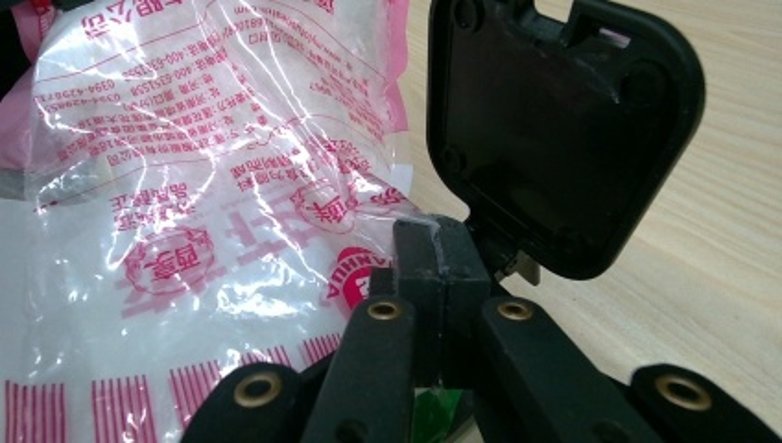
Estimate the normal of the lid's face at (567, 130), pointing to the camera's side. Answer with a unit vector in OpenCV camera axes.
[-0.81, 0.46, -0.36]
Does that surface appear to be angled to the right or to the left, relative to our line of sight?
left
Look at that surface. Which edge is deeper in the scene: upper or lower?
lower
